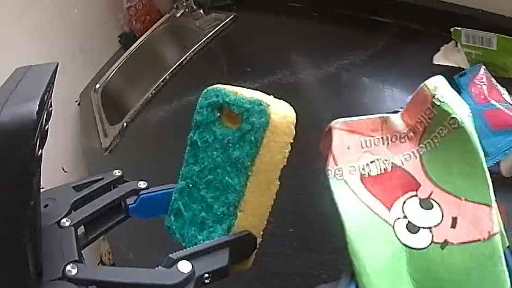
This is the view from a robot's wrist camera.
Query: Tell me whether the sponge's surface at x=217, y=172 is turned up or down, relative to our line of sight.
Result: Up.
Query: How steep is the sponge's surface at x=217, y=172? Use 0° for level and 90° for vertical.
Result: 25 degrees.
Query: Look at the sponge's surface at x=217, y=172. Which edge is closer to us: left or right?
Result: Right.
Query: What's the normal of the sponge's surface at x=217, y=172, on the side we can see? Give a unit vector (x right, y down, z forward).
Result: [-0.63, -0.20, -0.75]
